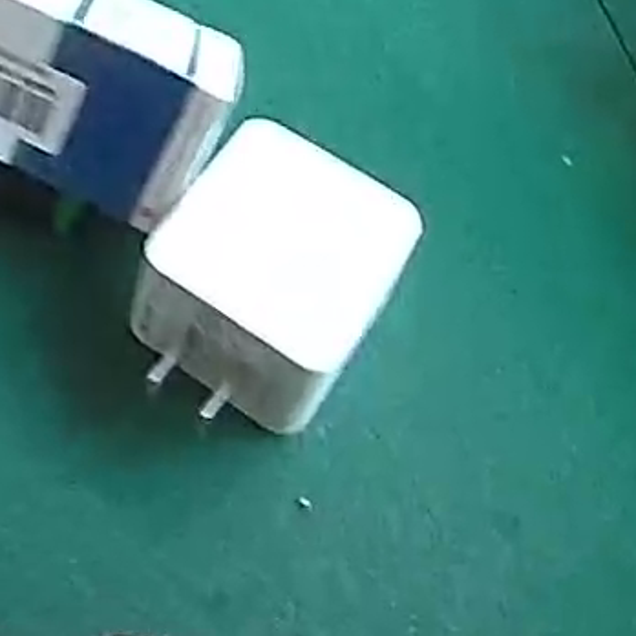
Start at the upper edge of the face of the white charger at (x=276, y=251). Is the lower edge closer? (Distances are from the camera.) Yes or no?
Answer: Yes
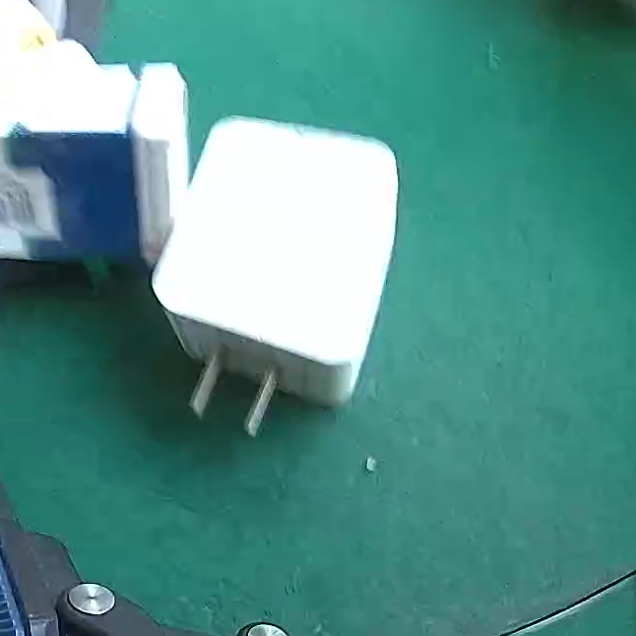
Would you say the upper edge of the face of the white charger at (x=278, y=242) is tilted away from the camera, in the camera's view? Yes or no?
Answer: Yes
